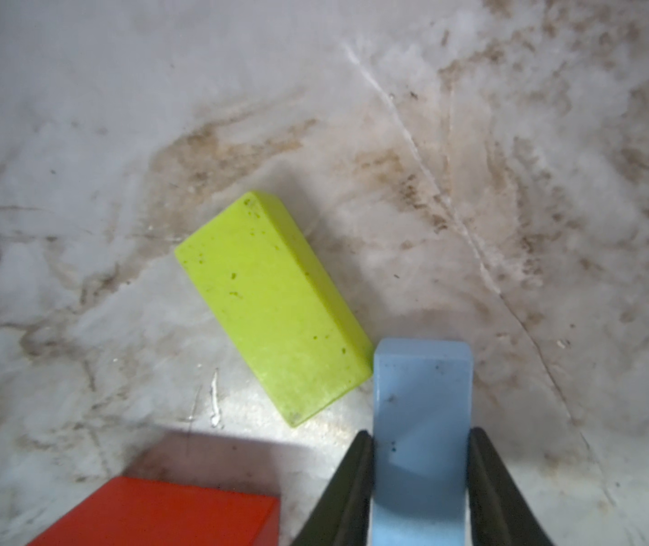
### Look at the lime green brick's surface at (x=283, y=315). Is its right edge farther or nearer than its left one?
nearer

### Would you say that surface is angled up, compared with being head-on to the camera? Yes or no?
no

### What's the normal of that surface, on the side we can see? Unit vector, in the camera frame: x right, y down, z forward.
(-0.34, 0.11, -0.93)

